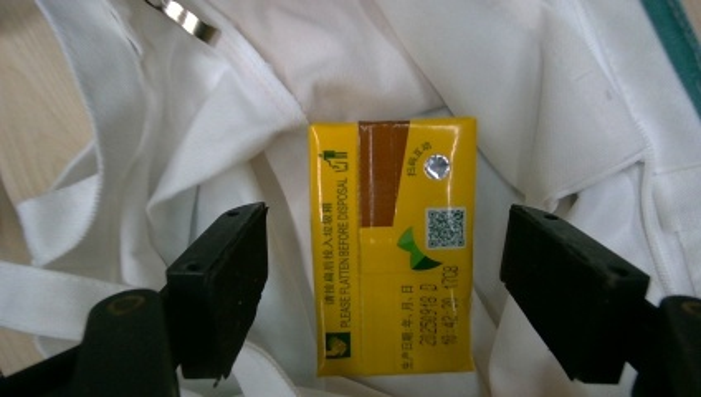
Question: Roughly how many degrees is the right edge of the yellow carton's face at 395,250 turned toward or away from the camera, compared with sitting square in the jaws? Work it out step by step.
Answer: Normal (right, down, forward): x=0.01, y=0.08, z=-1.00
Line between the fingertips: x=1.00, y=0.01, z=0.01
Result: 0°

